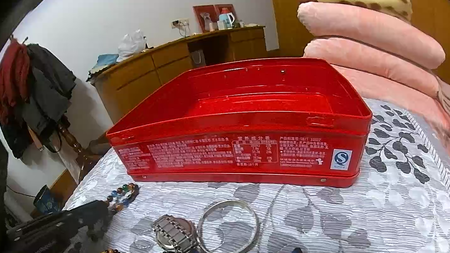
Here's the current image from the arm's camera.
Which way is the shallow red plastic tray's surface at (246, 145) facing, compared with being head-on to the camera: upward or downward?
Down
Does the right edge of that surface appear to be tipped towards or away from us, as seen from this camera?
Towards
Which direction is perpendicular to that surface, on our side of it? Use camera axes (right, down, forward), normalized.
(-0.25, 0.49, -0.83)
